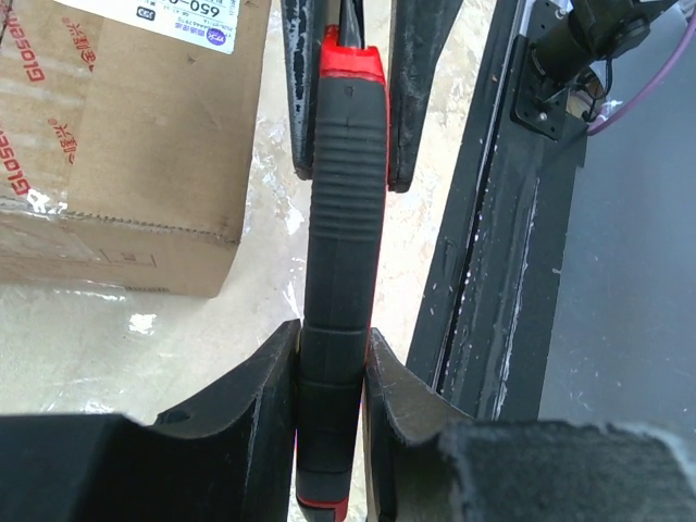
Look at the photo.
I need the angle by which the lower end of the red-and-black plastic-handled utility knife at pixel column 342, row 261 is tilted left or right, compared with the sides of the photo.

5 degrees left

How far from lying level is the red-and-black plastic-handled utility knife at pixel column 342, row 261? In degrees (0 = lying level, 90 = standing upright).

29 degrees

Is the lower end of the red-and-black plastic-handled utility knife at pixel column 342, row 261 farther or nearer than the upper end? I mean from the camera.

farther

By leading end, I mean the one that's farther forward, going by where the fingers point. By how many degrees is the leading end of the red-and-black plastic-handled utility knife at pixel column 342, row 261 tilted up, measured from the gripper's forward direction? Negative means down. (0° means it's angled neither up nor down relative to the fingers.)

59

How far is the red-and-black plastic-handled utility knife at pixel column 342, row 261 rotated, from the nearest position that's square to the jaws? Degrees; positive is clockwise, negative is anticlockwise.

6

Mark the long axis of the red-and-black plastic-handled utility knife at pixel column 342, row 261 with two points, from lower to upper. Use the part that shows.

column 319, row 520 and column 366, row 1

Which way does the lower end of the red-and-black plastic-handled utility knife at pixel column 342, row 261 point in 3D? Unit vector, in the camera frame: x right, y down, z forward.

x=-0.09, y=0.95, z=0.28

